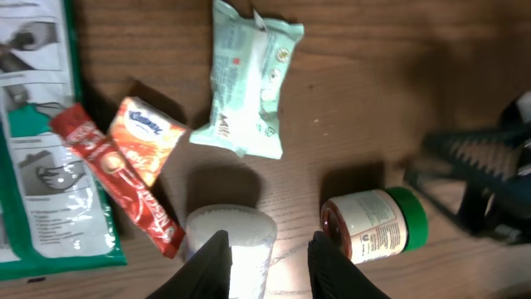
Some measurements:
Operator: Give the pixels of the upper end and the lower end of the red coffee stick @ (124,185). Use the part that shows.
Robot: (63,111) and (179,252)
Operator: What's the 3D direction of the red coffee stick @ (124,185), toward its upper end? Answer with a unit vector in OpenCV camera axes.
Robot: x=-0.39, y=-0.81, z=-0.44
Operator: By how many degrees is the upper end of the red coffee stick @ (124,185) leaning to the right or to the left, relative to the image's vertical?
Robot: to the left by 40°
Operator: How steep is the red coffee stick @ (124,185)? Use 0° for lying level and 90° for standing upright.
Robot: 12°
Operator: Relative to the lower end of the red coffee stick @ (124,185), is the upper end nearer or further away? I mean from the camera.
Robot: nearer
